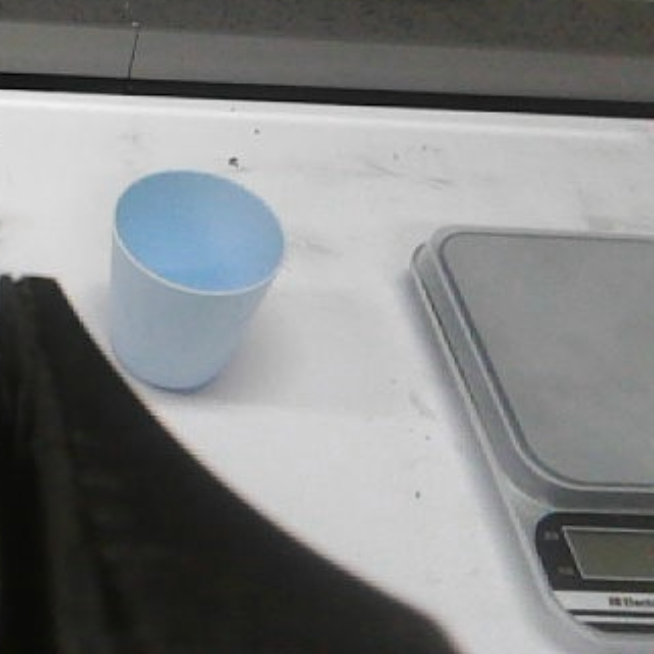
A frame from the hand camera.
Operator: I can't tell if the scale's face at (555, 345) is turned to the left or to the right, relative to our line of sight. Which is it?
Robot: right
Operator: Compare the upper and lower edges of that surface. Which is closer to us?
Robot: lower
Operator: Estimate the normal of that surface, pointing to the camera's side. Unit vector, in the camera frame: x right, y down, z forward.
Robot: x=0.26, y=-0.62, z=-0.74
